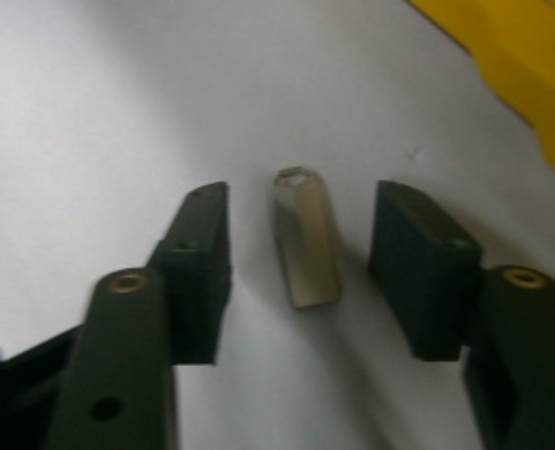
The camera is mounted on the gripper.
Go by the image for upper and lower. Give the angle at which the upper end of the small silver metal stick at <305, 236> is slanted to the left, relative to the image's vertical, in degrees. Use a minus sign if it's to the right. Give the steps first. Ends: upper <292, 168>; lower <318, 305>
Result: 11
